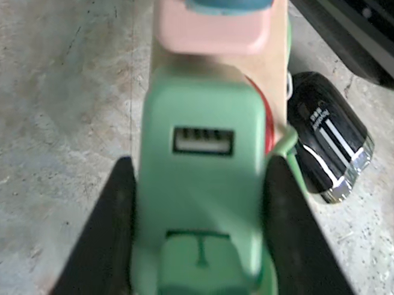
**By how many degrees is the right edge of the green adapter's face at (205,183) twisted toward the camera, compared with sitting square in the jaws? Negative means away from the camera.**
-4

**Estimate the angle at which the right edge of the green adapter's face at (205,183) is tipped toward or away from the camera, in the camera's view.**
away by 5 degrees

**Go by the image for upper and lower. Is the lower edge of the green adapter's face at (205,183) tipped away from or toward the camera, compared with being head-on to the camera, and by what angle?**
away by 22 degrees

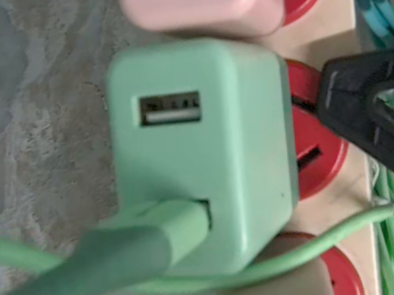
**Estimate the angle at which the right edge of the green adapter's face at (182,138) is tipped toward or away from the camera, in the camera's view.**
toward by 18 degrees

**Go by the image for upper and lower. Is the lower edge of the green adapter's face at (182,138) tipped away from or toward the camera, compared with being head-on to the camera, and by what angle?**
away by 5 degrees

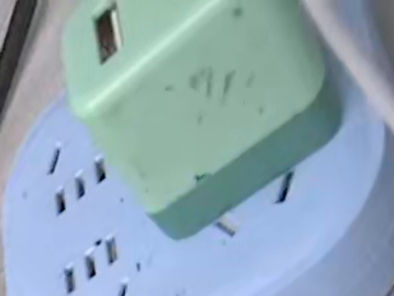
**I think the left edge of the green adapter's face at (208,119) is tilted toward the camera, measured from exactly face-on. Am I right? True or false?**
true

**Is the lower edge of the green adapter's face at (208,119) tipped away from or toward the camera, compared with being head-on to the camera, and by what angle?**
away by 38 degrees

